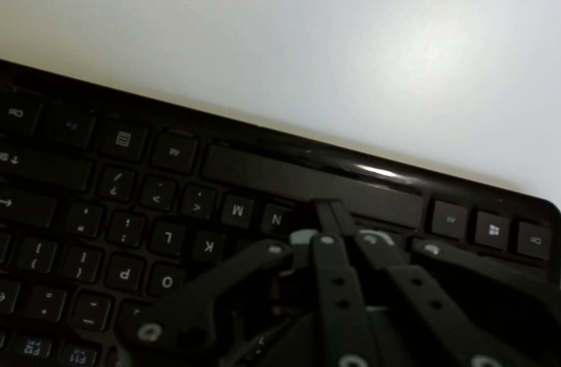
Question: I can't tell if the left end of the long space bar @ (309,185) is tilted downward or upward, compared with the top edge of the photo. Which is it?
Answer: upward

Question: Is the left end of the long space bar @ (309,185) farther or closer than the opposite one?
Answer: closer

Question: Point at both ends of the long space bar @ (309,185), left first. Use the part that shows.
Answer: (205,160) and (422,212)

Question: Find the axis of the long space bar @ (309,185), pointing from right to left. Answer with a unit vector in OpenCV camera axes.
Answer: [-0.96, -0.23, -0.16]

